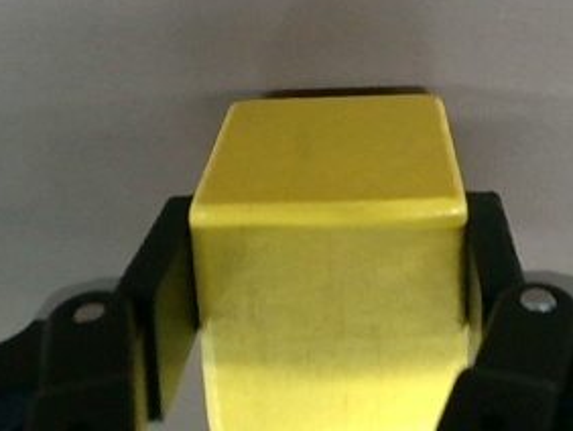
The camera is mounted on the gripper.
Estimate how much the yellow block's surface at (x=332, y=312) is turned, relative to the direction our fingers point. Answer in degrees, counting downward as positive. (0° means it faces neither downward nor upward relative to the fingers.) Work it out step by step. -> Normal (right, down, forward): (-0.11, 0.46, -0.88)
Fingers: (0.11, -0.43, 0.90)
Result: 2
